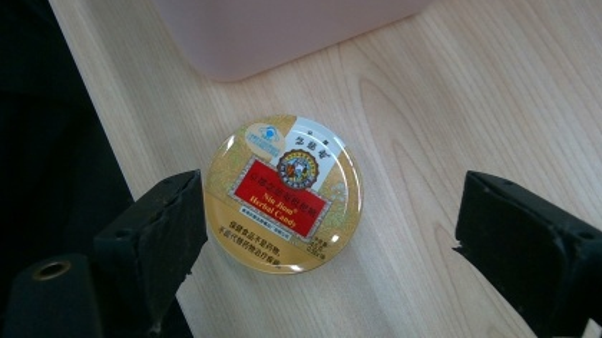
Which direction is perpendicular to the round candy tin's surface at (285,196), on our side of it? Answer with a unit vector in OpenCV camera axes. (0.05, -0.13, -0.99)
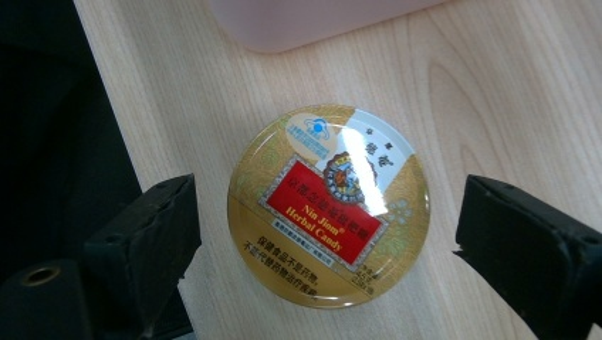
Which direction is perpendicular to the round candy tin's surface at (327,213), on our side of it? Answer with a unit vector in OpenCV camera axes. (0.03, -0.03, -1.00)
